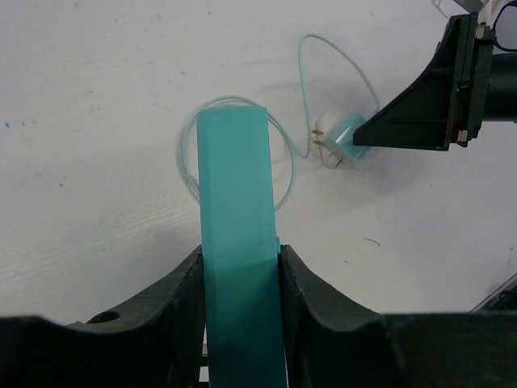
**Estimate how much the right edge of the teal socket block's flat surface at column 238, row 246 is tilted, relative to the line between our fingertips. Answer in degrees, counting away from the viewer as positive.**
1

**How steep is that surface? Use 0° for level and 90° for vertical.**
21°

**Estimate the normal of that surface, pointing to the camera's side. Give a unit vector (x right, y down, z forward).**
[0.02, -0.19, -0.98]

